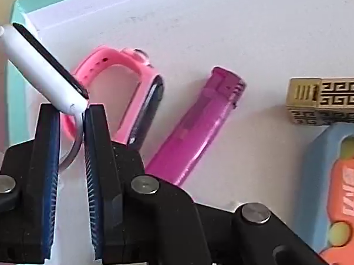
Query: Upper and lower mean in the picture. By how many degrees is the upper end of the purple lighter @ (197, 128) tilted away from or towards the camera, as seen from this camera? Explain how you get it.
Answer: Ends: upper (234, 73); lower (157, 181)
Axis, lower to upper (right, down, forward): x=0.58, y=-0.78, z=0.24
Result: Away from the camera by 17°
